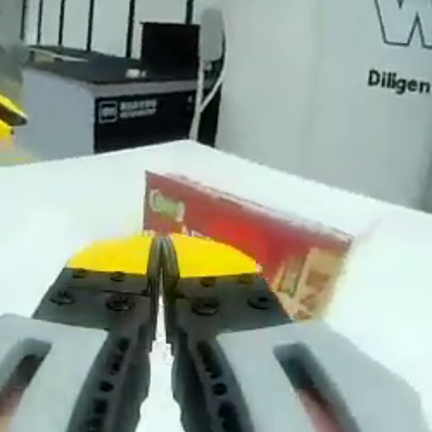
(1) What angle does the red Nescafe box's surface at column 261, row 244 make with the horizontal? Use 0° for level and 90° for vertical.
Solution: 89°
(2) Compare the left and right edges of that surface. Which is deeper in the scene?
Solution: Left
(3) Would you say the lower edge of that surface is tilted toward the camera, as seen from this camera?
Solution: No
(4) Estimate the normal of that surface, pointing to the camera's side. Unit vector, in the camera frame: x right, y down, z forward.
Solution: x=-0.57, y=0.30, z=-0.76
